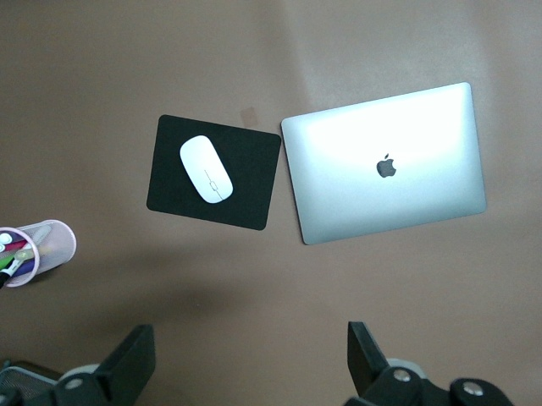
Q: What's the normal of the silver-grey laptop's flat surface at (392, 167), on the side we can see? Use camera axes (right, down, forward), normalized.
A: x=-0.04, y=0.09, z=-0.99
